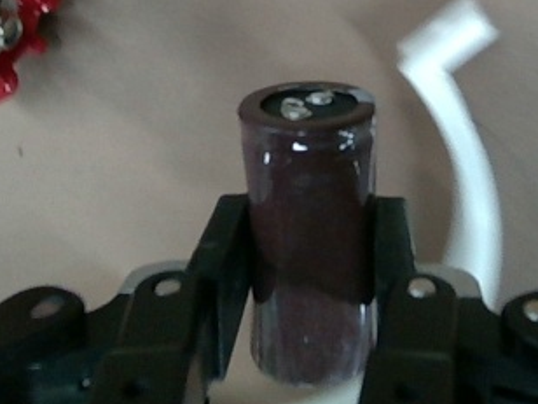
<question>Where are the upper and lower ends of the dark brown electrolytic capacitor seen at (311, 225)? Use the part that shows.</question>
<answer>(301, 82) and (322, 386)</answer>
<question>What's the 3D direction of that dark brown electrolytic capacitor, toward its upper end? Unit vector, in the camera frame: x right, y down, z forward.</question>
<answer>[-0.09, -0.91, -0.41]</answer>
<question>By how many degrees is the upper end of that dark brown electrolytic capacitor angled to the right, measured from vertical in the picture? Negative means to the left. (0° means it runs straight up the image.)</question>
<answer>-4</answer>
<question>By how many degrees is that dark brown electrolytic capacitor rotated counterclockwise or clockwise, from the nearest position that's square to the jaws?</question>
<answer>CCW by 2 degrees</answer>
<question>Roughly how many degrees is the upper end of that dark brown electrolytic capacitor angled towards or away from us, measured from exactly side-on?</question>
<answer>towards by 27 degrees</answer>
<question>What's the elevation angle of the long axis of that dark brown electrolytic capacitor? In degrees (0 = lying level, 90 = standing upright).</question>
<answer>1 degree</answer>
